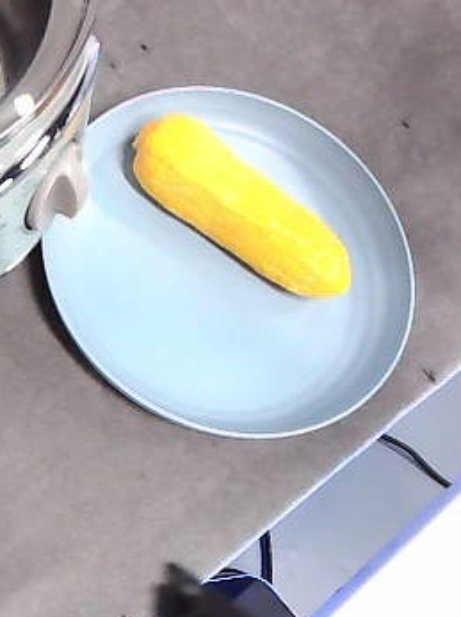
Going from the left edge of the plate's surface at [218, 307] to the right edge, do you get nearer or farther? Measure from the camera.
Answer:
Farther.
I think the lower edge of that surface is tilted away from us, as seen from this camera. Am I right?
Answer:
No.
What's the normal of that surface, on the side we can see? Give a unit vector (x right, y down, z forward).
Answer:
(0.34, -0.38, -0.86)
